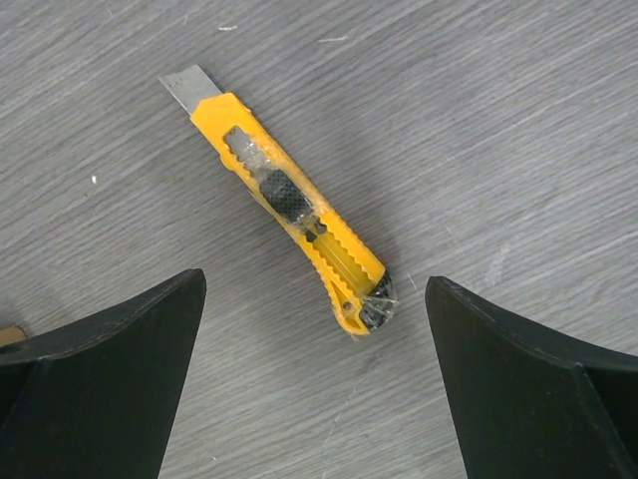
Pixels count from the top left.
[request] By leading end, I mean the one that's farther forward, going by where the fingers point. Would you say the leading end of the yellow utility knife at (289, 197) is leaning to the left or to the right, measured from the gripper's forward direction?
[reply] To the left
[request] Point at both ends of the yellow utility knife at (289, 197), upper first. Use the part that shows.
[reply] (176, 65) and (391, 316)
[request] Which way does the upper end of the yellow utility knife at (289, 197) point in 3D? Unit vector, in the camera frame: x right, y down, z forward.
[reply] (-0.65, -0.76, -0.04)
